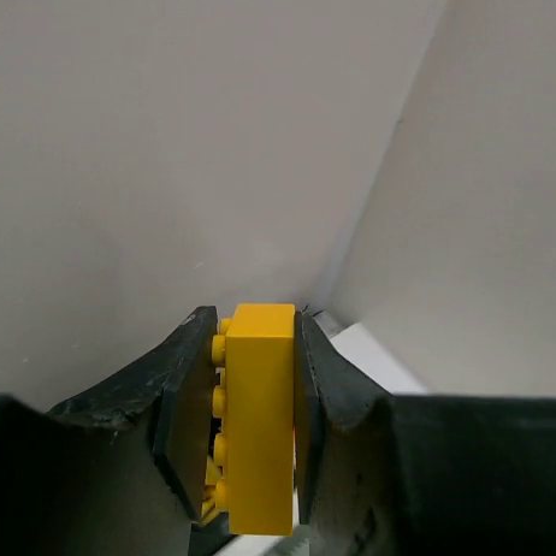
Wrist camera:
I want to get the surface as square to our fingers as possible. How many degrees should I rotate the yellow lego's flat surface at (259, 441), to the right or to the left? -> Turn it 6° right
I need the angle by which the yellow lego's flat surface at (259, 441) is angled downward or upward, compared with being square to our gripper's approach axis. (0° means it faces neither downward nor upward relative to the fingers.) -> 45° up
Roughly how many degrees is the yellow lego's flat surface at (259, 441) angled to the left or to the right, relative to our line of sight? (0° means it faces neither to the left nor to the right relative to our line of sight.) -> 7° left
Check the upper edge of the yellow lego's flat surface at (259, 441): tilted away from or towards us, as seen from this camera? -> Towards
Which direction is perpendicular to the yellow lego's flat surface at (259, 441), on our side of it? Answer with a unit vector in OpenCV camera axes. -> (-0.07, 0.11, -0.99)
